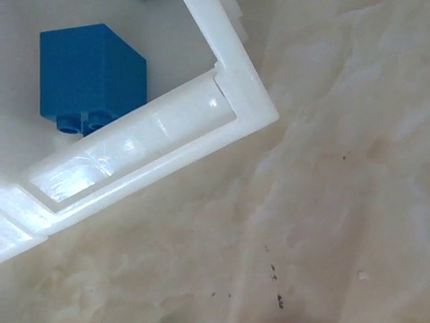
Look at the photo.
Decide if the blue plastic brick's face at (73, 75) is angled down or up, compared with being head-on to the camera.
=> Up
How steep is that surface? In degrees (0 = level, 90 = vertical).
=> 3 deg
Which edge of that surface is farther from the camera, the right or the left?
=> The left edge
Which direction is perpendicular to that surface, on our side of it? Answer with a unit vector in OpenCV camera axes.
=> [-0.36, -0.23, -0.91]
